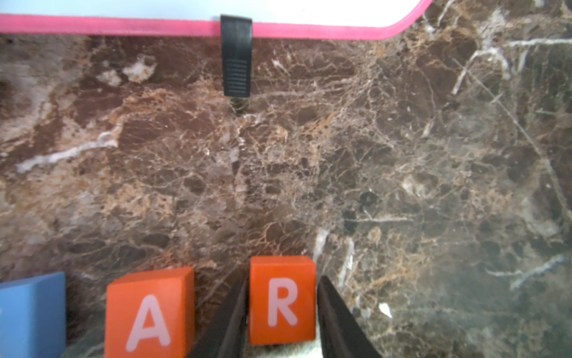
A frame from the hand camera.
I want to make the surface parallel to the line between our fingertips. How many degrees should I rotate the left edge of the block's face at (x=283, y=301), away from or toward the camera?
turn it 6 degrees away from the camera
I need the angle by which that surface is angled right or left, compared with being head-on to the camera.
7 degrees right
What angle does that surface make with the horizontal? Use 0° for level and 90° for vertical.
3 degrees
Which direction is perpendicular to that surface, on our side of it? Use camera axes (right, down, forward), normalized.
[0.12, -0.13, -0.98]
